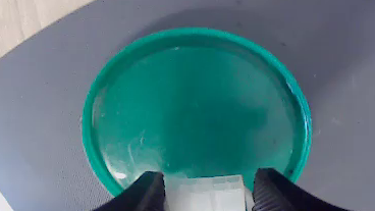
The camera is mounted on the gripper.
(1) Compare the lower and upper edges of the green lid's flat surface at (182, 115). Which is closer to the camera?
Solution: the upper edge
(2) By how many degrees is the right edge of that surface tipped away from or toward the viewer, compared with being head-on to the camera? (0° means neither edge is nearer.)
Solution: toward the viewer by 2 deg
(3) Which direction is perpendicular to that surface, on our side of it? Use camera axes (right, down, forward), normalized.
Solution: x=-0.02, y=0.24, z=-0.97
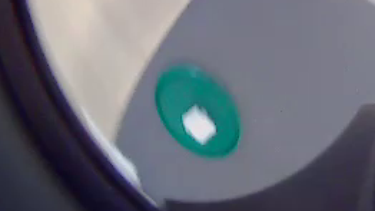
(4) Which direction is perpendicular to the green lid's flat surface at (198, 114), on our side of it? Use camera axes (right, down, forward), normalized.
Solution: x=-0.26, y=-0.13, z=-0.96
